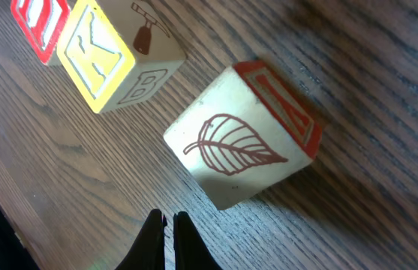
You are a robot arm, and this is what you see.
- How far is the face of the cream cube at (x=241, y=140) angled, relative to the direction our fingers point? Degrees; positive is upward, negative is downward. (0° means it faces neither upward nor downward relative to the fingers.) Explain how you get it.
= Normal (right, down, forward): [-0.41, 0.29, -0.86]
Fingers: [-0.12, -0.42, 0.90]
Result: 5
